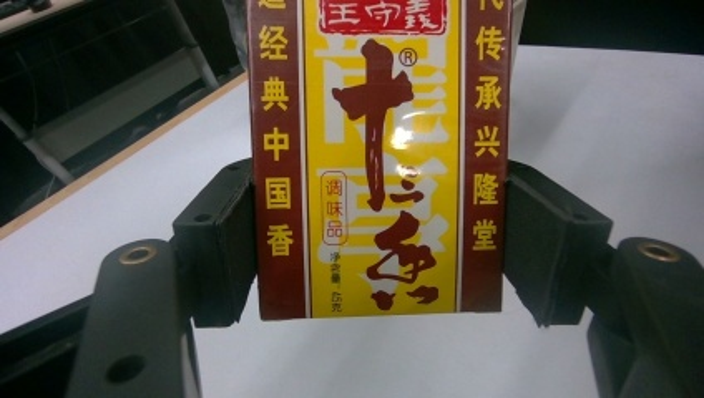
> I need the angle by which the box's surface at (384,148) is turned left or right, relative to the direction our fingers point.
2 degrees right
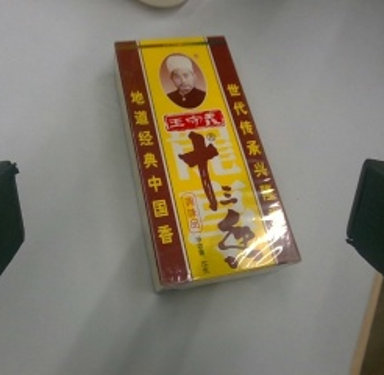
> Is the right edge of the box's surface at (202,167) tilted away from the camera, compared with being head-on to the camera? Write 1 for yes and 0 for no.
1
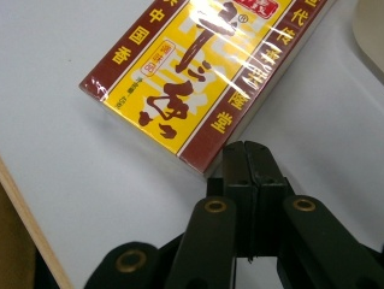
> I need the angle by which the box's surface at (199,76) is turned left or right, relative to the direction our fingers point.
0 degrees
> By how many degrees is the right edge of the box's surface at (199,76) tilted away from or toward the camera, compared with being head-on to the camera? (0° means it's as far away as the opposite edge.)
5 degrees toward
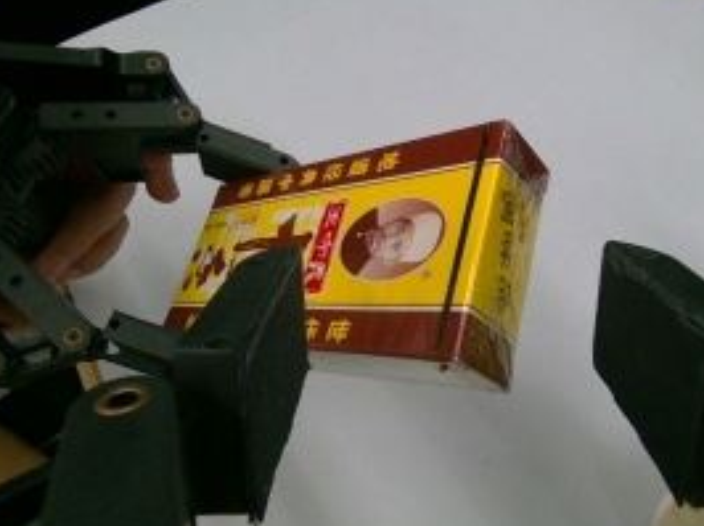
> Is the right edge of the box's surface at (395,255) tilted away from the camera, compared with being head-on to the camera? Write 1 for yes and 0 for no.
0
